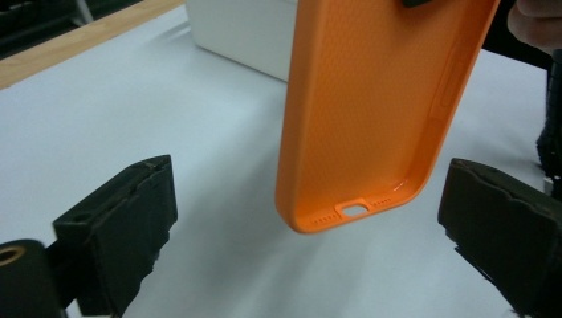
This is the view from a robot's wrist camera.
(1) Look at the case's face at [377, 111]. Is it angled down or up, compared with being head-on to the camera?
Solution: Down
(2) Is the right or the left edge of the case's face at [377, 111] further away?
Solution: Right
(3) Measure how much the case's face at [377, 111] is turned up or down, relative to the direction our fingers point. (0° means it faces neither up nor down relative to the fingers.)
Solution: Down by 11°
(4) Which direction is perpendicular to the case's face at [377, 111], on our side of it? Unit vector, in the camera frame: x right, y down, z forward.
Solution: (0.45, 0.43, -0.78)
